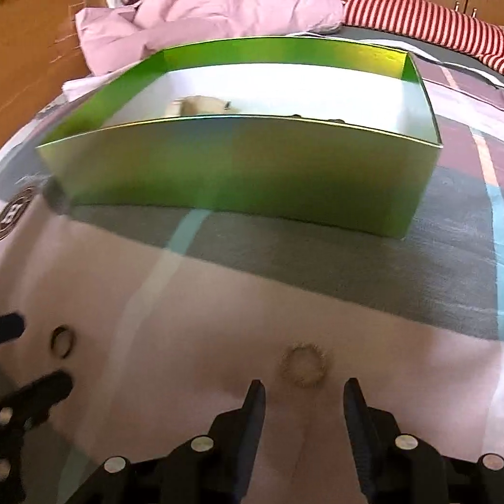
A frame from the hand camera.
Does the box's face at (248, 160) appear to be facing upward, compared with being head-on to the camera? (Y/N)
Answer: N
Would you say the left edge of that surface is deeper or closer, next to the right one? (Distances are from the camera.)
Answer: Deeper
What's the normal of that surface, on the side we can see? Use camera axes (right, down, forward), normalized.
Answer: x=-0.28, y=0.79, z=-0.54
